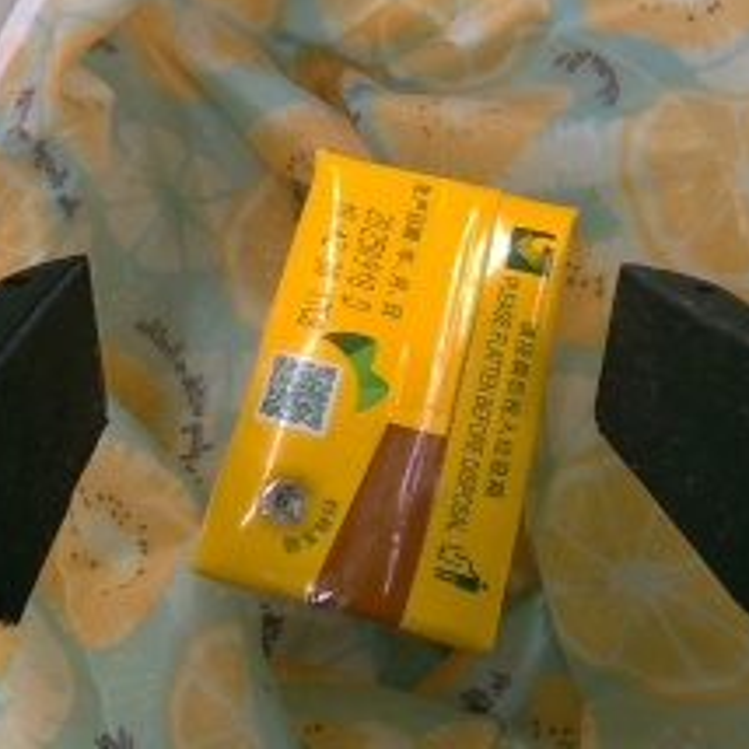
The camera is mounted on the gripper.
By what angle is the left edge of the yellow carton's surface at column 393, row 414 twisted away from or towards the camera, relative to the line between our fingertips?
1 deg away from the camera
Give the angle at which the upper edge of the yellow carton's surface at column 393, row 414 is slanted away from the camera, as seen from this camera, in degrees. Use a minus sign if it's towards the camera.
10
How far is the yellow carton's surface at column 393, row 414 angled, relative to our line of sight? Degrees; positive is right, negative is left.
6
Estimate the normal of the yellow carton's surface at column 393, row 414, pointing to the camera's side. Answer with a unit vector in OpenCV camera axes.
(0.08, -0.22, -0.97)
